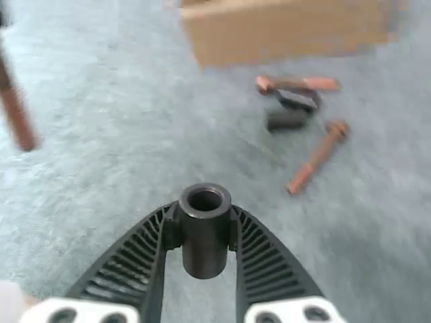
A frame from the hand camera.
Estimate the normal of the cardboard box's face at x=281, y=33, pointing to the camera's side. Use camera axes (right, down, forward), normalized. x=-0.06, y=0.88, z=-0.47
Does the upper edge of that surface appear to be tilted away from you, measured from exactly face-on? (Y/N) N
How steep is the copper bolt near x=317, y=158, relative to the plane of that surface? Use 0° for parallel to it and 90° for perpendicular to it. 51 deg.
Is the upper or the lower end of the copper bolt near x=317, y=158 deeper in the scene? Upper.
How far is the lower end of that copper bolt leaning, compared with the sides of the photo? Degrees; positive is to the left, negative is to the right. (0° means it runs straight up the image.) 38
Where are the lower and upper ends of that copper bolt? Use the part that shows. x=289, y=193 and x=346, y=122
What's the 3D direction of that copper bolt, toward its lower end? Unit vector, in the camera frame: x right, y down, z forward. x=-0.64, y=0.75, z=-0.17
